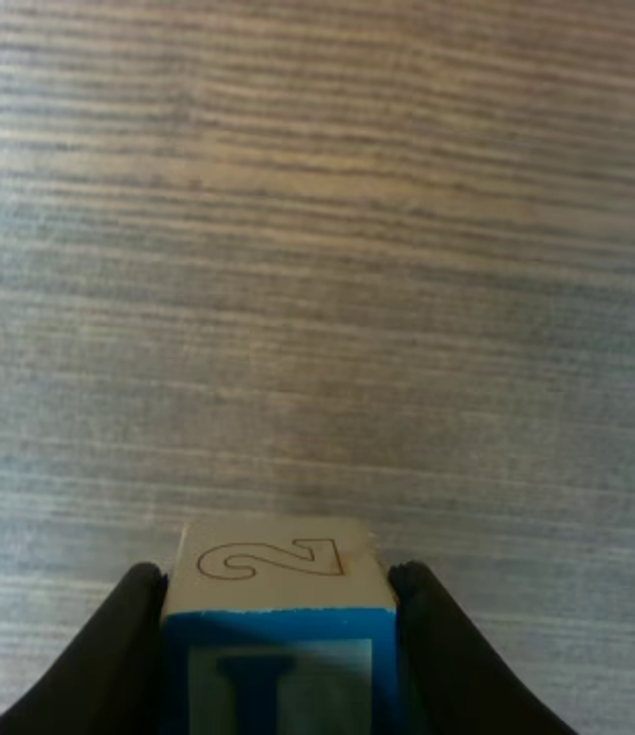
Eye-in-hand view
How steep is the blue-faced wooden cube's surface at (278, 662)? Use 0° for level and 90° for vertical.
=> 8°
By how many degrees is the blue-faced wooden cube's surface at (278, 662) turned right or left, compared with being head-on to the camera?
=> Right by 4°
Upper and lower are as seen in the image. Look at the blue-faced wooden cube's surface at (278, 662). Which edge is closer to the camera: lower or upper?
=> Upper
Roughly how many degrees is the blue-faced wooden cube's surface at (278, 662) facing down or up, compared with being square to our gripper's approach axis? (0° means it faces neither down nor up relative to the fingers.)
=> Up by 20°
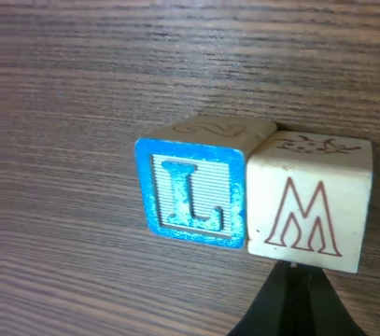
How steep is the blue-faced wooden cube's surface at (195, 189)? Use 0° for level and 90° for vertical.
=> 1°
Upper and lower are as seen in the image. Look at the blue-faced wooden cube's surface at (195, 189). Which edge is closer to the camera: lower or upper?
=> Upper
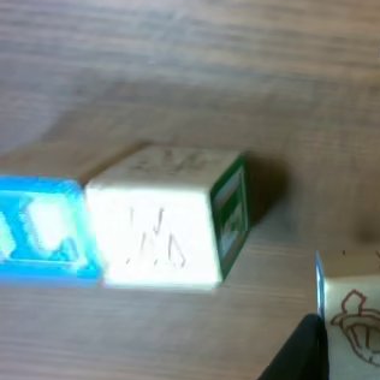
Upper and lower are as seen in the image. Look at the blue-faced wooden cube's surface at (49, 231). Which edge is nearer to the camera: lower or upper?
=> Upper
